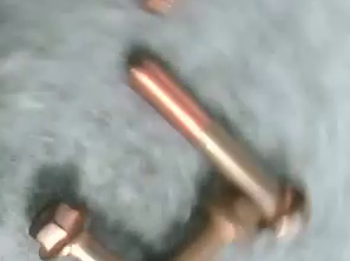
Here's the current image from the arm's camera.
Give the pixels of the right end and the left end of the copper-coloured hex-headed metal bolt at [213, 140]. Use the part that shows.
[304, 227] and [129, 61]

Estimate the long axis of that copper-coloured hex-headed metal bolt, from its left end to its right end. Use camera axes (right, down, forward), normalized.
x=0.64, y=0.64, z=0.43

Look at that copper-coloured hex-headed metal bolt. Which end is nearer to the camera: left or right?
left

